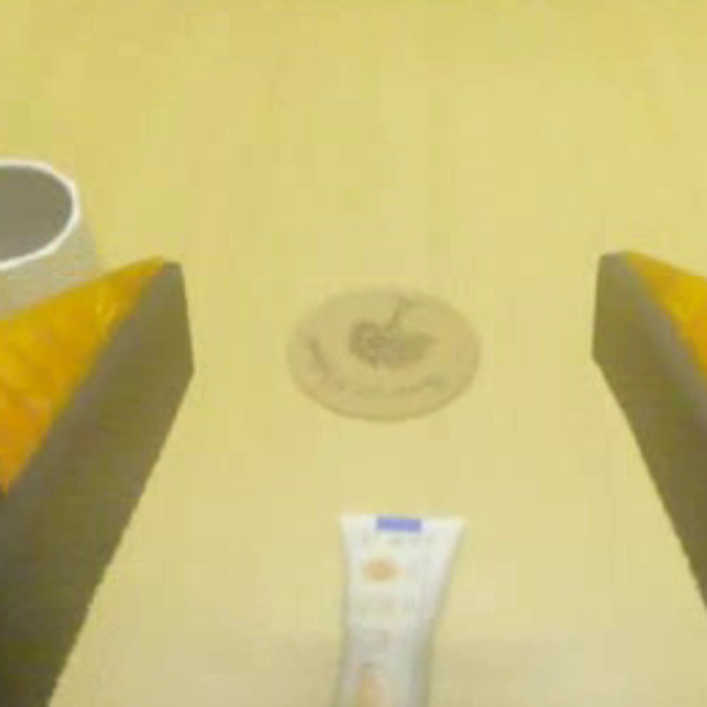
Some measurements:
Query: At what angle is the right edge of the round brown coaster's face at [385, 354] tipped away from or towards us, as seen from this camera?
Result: 2° towards
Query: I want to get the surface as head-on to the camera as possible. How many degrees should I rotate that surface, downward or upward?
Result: Turn it 30° down
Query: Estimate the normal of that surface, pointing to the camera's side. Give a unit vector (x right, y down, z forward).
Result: [-0.06, -0.50, -0.86]
